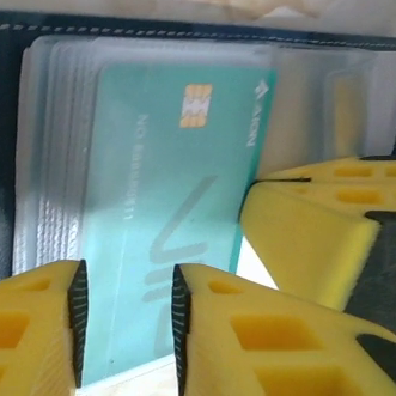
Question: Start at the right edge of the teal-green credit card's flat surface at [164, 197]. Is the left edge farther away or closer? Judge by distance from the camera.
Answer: Closer.

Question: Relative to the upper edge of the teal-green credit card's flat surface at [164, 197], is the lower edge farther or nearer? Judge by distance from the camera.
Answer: Farther.

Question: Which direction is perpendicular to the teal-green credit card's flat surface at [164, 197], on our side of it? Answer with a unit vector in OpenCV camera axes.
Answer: [0.61, 0.42, -0.67]

